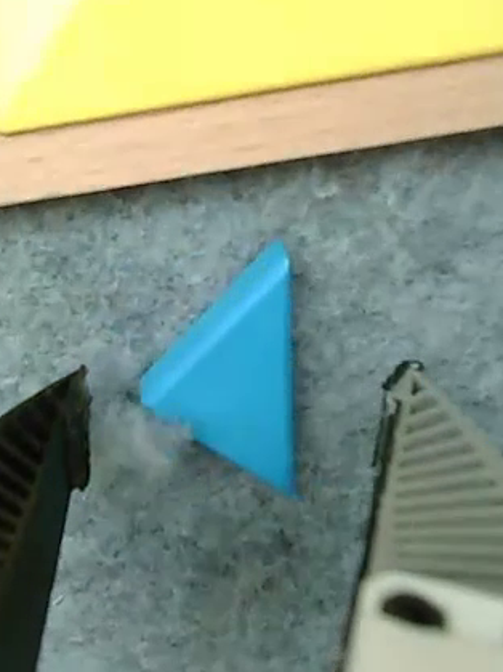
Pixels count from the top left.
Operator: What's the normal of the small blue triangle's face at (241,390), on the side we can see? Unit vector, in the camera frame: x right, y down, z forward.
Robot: x=0.13, y=0.51, z=-0.85
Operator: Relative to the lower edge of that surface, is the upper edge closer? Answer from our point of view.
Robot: Yep.
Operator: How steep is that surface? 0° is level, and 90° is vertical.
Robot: 0°.
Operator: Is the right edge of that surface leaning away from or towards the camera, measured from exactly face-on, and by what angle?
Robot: Away from the camera by 8°.
